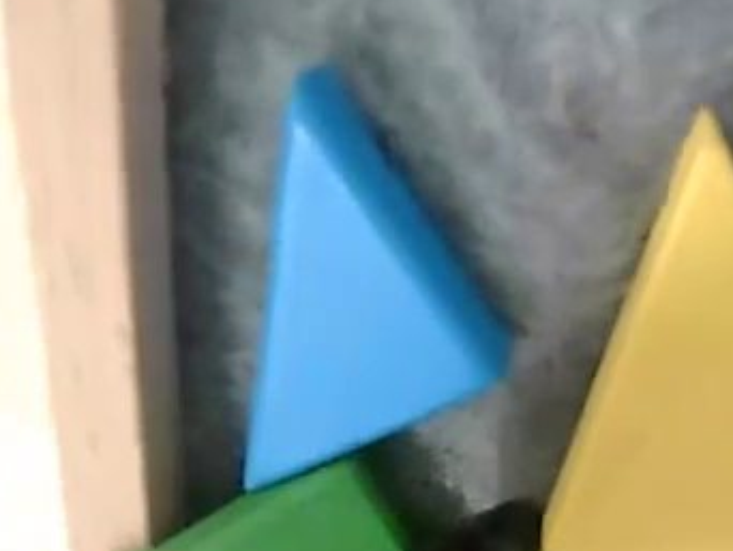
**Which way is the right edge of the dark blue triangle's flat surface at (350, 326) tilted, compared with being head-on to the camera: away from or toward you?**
toward me

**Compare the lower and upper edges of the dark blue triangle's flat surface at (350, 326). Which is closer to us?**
the upper edge

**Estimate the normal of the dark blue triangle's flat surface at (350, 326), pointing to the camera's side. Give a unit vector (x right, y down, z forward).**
(-0.30, 0.46, -0.84)

